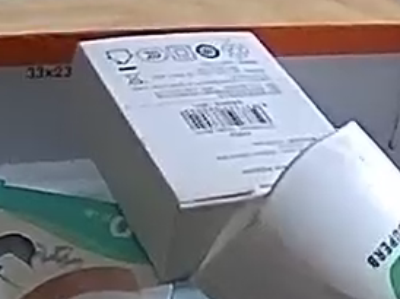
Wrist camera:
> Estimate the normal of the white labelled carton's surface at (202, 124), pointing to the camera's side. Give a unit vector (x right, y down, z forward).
x=0.19, y=-0.80, z=-0.57
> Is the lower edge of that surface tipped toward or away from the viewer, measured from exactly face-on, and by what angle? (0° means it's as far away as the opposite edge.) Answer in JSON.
{"direction": "toward", "degrees": 56}
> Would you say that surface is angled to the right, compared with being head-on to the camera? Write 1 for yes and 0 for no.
1
